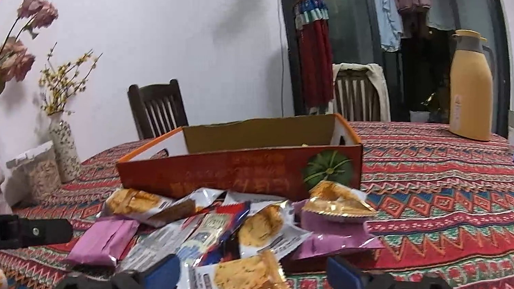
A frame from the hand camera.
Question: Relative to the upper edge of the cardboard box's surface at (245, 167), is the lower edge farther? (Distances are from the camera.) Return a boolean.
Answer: true

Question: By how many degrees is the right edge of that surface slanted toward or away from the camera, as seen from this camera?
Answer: toward the camera by 13 degrees

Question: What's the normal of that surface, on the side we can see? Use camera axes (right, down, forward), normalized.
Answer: (-0.17, 0.31, -0.94)

